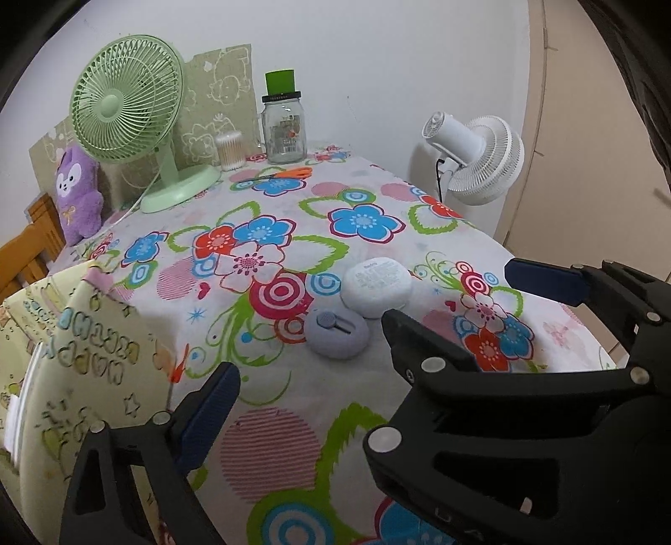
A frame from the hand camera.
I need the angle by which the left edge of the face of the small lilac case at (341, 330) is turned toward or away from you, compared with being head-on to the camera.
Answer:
2 degrees toward
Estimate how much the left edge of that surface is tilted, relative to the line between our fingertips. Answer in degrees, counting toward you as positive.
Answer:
0
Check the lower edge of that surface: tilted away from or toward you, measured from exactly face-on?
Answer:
toward
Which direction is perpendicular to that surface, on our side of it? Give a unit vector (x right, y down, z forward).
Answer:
[0.01, -0.72, -0.69]
